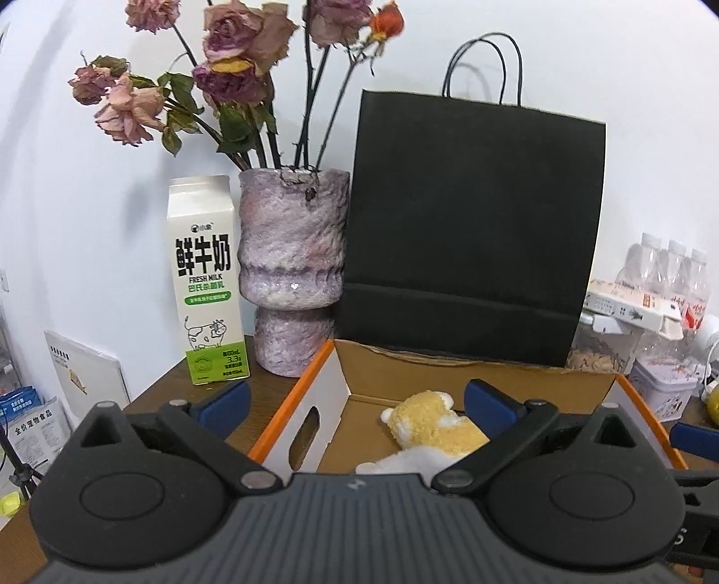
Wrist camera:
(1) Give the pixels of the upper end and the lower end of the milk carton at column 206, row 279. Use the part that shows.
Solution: column 203, row 176 and column 219, row 381
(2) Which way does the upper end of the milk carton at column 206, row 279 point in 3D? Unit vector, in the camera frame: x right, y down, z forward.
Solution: x=0.04, y=-0.96, z=-0.28
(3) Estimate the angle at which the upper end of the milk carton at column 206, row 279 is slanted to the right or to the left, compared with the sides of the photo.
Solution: to the left by 5°
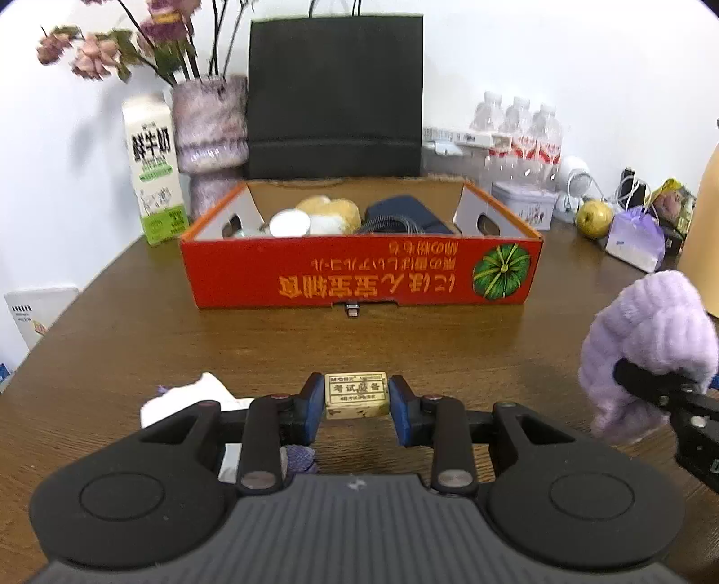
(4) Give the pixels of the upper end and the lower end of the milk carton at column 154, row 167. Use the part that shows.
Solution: column 147, row 94 and column 168, row 240
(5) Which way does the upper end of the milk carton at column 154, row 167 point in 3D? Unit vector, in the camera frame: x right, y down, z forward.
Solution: x=-0.01, y=-0.87, z=-0.50
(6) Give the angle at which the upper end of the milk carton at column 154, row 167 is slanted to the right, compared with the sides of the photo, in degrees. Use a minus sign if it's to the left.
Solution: -8
